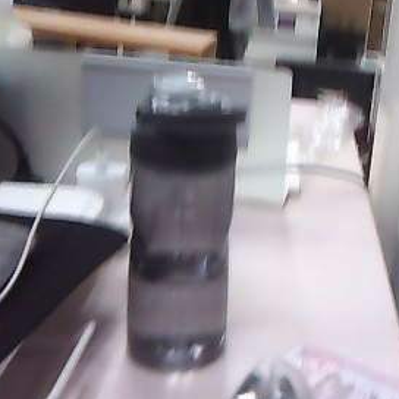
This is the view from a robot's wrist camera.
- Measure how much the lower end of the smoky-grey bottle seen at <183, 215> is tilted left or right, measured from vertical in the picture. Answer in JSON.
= {"direction": "left", "degrees": 2}
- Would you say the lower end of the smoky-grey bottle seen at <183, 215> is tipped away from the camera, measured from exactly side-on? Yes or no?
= Yes.
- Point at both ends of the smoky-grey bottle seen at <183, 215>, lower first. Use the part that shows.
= <177, 368> and <189, 72>
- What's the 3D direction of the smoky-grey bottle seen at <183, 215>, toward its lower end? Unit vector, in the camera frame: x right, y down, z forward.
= (-0.03, 0.91, 0.40)
